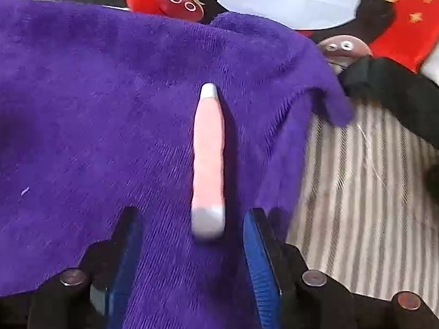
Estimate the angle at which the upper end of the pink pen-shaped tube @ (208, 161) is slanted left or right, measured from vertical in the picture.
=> right by 1°
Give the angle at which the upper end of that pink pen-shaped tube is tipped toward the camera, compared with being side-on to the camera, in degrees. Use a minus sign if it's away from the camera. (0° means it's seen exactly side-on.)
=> -27
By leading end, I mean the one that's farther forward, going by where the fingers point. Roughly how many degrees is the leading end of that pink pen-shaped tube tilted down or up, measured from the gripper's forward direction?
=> up by 45°
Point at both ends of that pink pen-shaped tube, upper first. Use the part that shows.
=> (209, 83) and (207, 240)
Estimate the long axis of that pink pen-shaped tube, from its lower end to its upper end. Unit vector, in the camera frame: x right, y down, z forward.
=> x=0.00, y=-0.90, z=0.43
